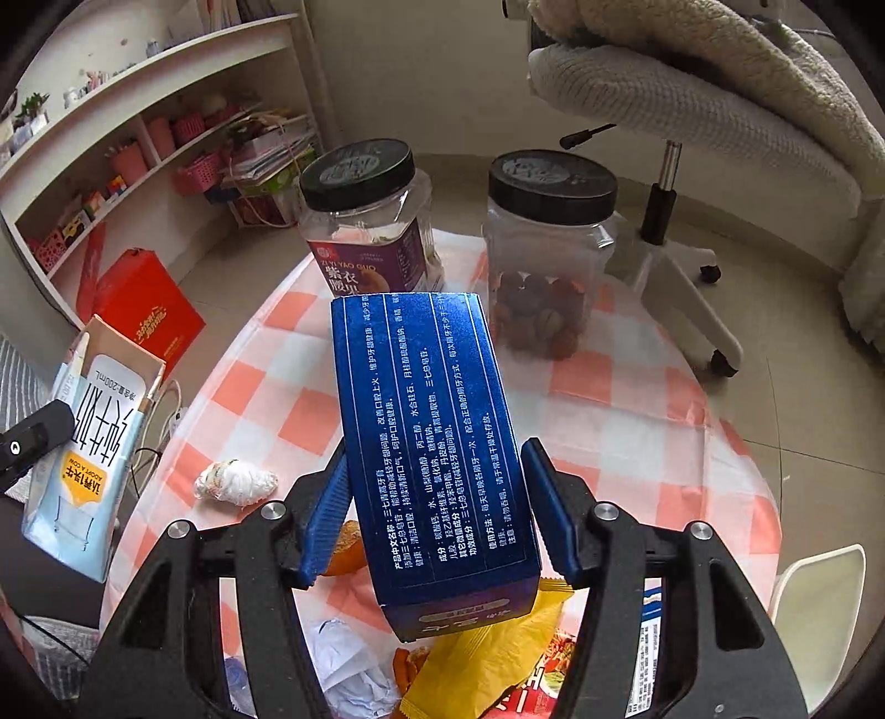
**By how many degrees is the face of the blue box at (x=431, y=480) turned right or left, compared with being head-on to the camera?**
3 degrees right

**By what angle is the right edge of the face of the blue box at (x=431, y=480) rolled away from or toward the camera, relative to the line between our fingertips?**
5 degrees away from the camera

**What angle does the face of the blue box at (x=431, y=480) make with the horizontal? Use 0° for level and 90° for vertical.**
15 degrees

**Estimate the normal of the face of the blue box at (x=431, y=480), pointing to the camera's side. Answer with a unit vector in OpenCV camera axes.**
[0.09, -0.42, -0.90]

